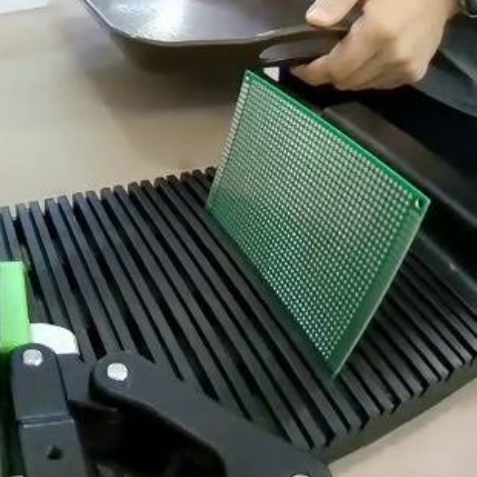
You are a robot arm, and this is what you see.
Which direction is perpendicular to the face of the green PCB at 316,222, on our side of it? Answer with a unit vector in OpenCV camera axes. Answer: x=-0.81, y=0.01, z=-0.58
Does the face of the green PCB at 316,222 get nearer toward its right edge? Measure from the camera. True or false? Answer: true
